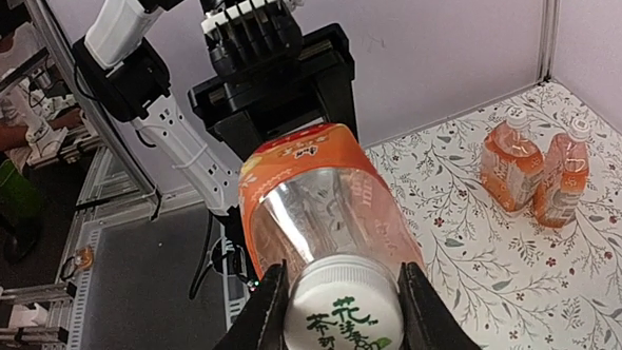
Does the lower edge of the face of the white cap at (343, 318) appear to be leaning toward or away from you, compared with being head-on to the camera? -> Away
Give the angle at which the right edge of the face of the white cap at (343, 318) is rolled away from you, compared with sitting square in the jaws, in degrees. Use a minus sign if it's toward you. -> 1
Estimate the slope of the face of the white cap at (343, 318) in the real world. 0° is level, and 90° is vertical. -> 52°
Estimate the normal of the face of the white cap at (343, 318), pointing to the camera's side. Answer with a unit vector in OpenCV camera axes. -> [-0.07, 0.16, -0.98]
